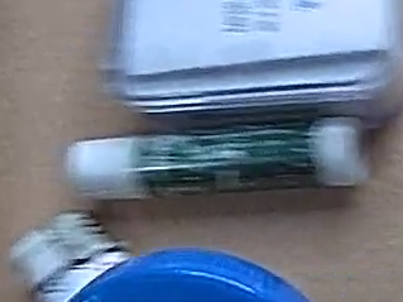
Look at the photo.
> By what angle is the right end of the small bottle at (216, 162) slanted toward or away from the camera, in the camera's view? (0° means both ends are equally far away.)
22 degrees toward the camera
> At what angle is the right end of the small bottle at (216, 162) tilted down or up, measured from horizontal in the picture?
4 degrees up
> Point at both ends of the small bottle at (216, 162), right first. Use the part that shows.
(366, 150) and (65, 172)
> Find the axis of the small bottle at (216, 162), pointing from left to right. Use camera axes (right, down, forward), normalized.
(0.92, -0.07, -0.38)
